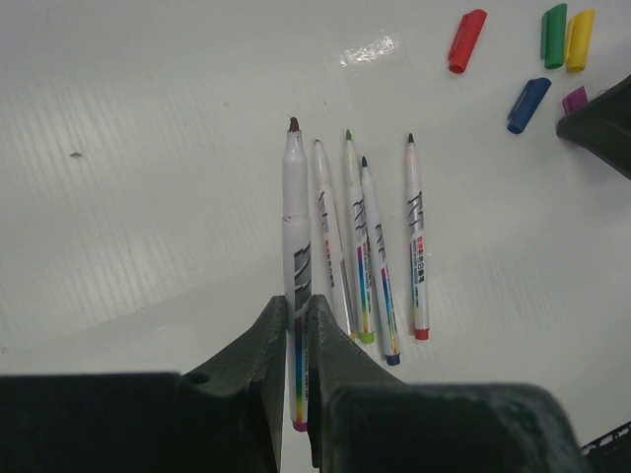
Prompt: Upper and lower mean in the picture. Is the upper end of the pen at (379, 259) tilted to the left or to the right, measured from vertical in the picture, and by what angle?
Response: 8 degrees left.

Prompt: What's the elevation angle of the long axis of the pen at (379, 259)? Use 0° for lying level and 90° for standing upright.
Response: 0 degrees.

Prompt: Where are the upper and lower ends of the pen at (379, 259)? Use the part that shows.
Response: (364, 157) and (394, 365)

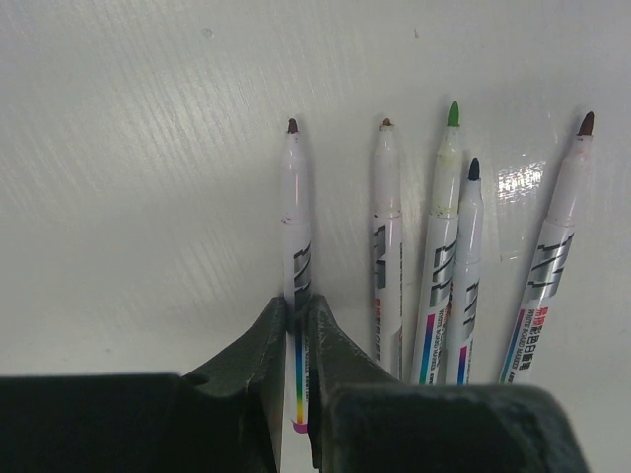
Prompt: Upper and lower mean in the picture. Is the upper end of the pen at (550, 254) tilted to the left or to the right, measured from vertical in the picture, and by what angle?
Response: 16 degrees right.

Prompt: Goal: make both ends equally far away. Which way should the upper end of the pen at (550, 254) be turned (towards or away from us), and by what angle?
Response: Turn it 22 degrees away from us.

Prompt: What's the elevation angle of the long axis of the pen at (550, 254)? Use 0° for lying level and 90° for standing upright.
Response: 3 degrees.

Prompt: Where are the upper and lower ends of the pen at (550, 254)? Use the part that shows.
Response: (591, 112) and (511, 386)

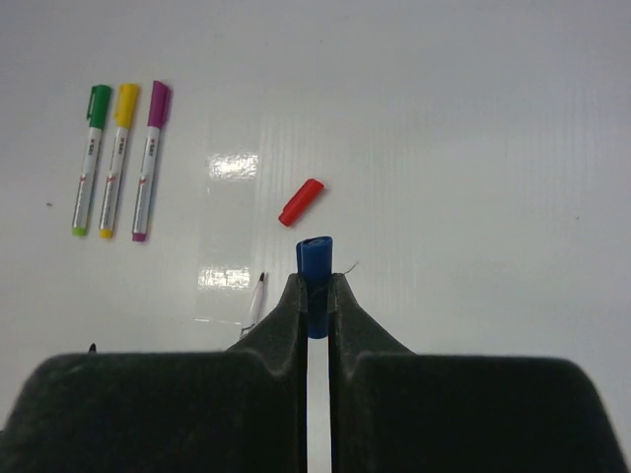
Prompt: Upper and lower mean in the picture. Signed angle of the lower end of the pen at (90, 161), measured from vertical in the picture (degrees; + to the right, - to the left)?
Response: -9

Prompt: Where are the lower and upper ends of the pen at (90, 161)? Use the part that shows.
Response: (78, 235) and (102, 84)

